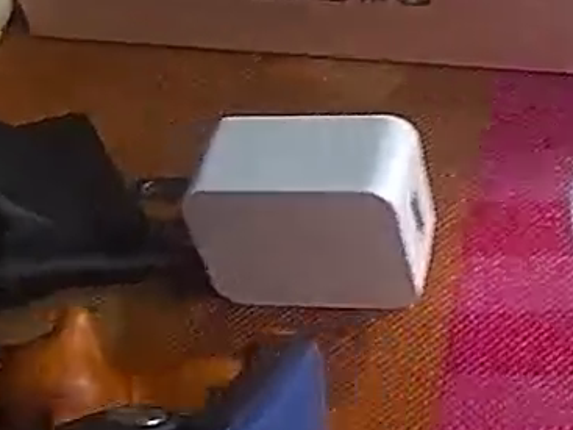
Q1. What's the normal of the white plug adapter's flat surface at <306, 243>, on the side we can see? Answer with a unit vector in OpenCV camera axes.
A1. x=-0.23, y=0.69, z=-0.69

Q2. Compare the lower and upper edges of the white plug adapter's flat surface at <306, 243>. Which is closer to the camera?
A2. Upper

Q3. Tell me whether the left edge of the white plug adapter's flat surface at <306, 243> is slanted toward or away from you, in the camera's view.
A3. Away

